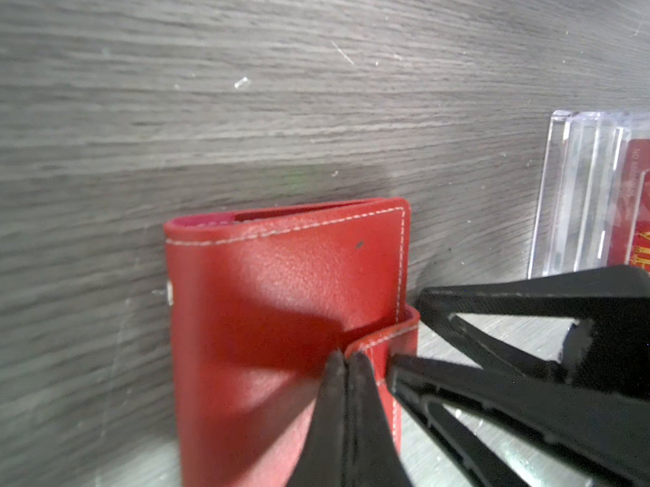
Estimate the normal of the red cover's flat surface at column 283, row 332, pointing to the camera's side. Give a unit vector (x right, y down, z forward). (0.50, 0.27, -0.82)
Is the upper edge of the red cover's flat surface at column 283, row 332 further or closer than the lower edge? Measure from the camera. closer
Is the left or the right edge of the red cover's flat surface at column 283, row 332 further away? right
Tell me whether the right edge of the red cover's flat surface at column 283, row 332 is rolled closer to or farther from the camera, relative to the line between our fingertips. farther
